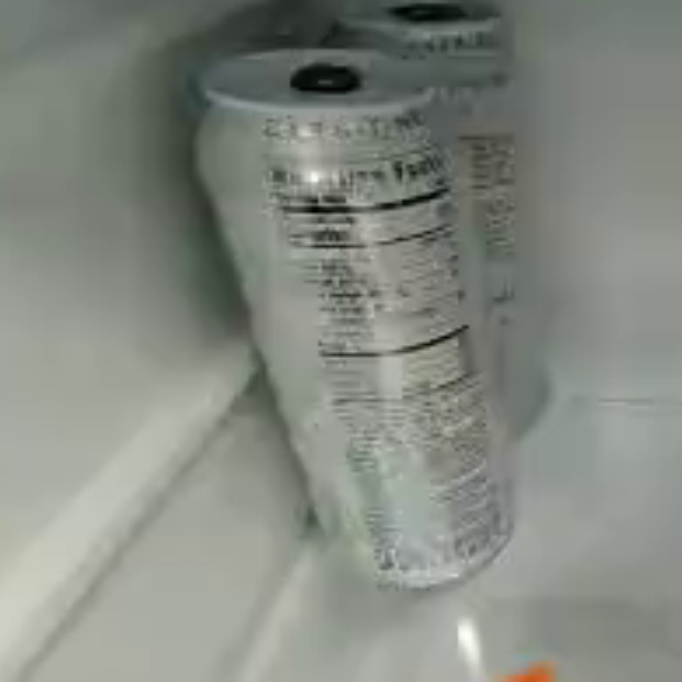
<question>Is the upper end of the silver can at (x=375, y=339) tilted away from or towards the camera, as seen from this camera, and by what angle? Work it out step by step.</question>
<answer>Ends: upper (x=303, y=51); lower (x=437, y=583)
Axis, lower to upper (right, down, forward): [-0.19, -0.87, -0.46]
Result: 30° towards.</answer>
